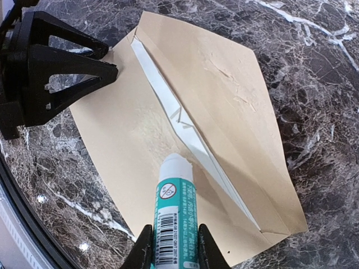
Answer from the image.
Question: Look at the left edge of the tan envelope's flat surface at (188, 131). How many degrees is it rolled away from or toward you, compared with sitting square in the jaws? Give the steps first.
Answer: Normal (right, down, forward): (-0.32, -0.06, -0.95)
Line between the fingertips: (1.00, -0.01, 0.02)
Result: away by 20°

